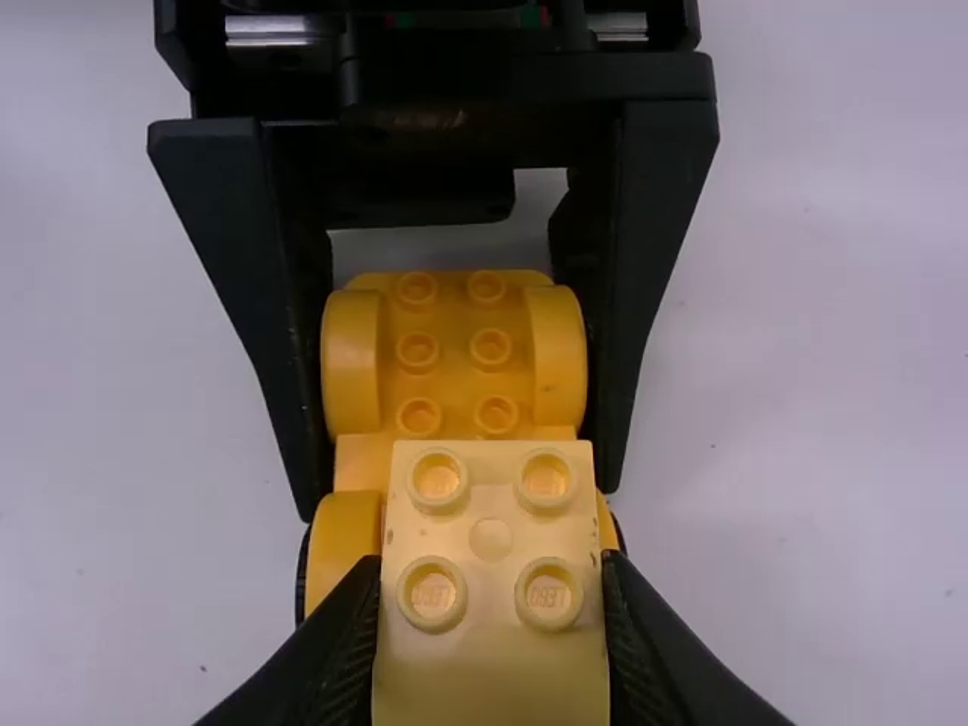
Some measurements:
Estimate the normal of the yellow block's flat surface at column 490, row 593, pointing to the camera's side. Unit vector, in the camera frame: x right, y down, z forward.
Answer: [-0.04, -0.47, -0.88]
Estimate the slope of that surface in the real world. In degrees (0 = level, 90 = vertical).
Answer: 2 degrees
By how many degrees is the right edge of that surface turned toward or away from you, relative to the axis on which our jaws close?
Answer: toward by 1 degree
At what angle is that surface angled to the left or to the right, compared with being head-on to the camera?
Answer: left by 2 degrees
